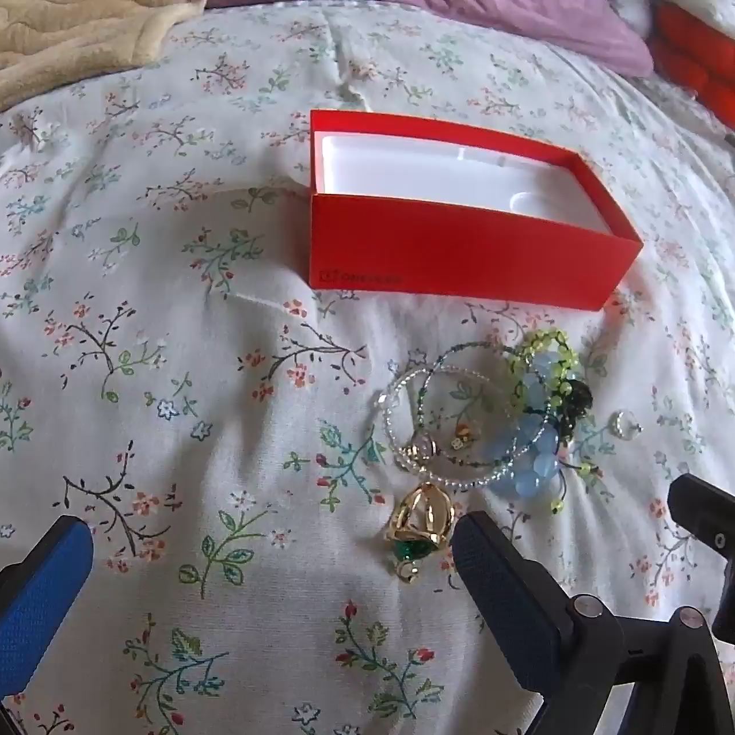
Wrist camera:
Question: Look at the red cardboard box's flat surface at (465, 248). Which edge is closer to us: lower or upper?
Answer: upper

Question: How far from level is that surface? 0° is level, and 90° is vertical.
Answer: 88 deg

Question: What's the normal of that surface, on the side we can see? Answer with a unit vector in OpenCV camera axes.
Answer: (0.05, 0.83, -0.55)

